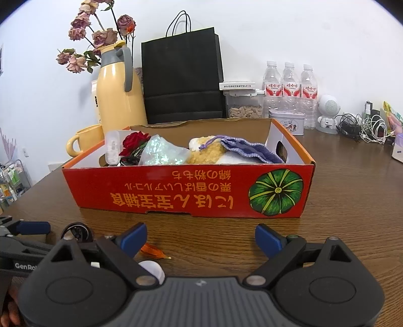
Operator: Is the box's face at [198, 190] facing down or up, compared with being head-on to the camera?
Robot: down
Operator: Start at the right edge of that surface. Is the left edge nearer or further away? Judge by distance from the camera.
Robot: further away
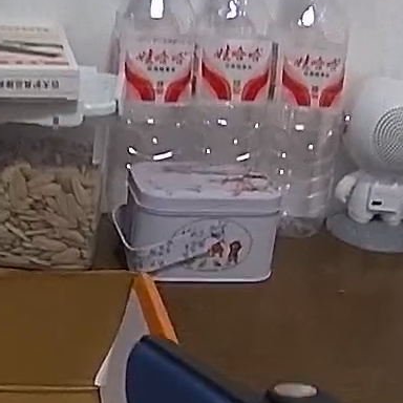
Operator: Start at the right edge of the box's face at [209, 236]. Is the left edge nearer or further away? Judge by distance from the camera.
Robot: nearer
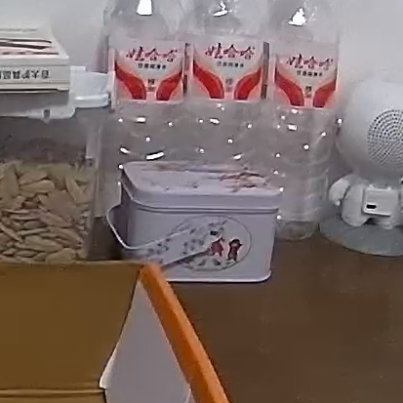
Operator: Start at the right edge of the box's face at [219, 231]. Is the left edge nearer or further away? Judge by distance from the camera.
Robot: nearer
